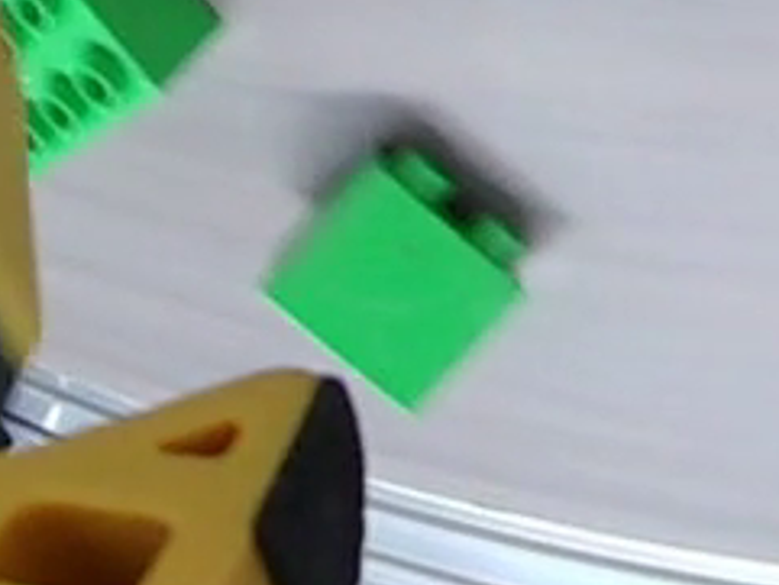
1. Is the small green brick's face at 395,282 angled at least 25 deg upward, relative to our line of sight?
No.
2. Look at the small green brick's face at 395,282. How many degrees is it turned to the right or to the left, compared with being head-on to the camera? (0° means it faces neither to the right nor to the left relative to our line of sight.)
To the left by 1 deg.
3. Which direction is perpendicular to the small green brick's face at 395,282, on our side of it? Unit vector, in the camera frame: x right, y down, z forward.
[-0.02, 0.27, -0.96]
